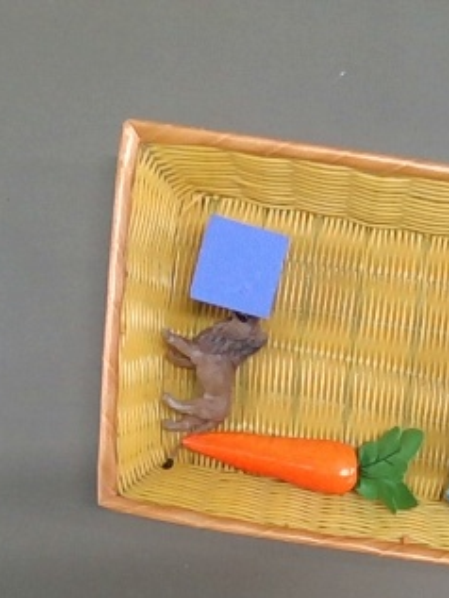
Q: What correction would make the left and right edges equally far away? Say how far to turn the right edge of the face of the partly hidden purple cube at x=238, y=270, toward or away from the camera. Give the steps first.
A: Normal (right, down, forward): [-0.13, -0.07, -0.99]
Result: Turn it 6 degrees away from the camera
